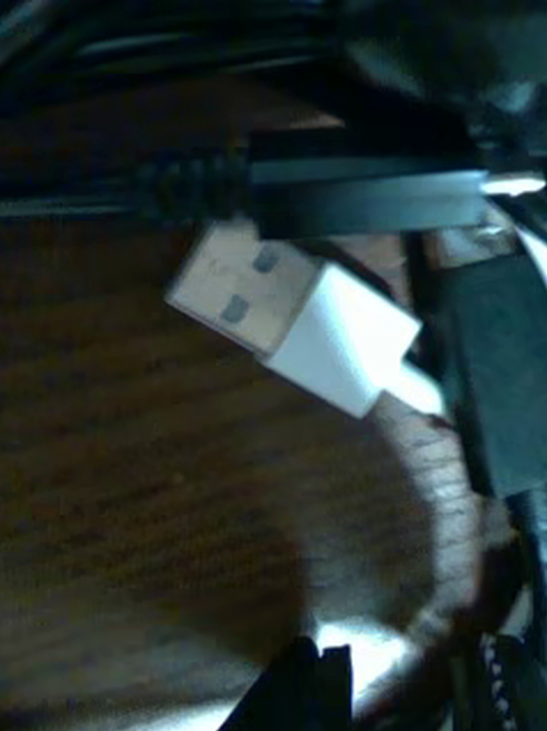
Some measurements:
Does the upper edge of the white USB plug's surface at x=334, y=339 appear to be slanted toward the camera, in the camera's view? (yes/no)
yes
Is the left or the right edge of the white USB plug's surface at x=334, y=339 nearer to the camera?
left
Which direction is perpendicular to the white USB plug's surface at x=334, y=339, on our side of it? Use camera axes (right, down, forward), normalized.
(0.16, 0.23, -0.96)
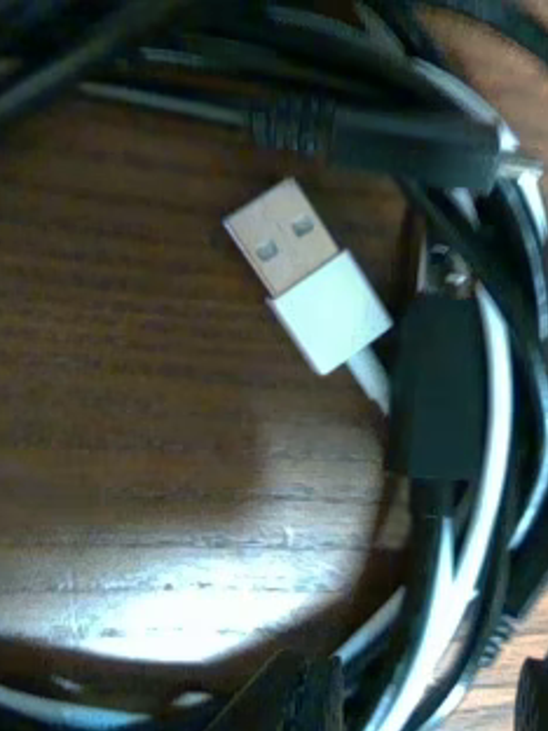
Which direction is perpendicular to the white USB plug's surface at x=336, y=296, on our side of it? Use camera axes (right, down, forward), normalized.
(0.16, 0.11, -0.98)
